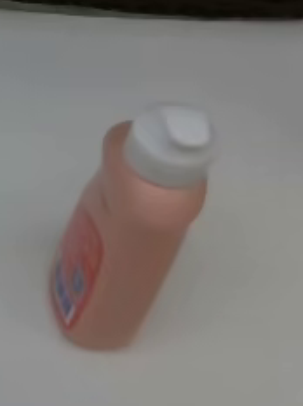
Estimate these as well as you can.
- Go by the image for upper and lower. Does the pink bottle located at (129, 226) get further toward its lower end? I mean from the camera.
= Yep
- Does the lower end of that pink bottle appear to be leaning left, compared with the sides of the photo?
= Yep
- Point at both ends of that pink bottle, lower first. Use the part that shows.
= (84, 346) and (175, 104)
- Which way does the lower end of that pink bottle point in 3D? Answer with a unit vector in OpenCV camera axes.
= x=-0.25, y=0.67, z=0.70
